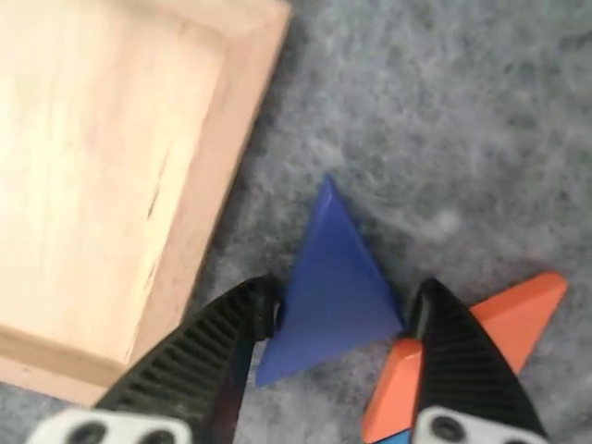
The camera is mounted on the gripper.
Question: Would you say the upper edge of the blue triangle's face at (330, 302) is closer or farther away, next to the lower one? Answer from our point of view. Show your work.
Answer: Normal (right, down, forward): (-0.02, 0.44, -0.90)
Result: closer

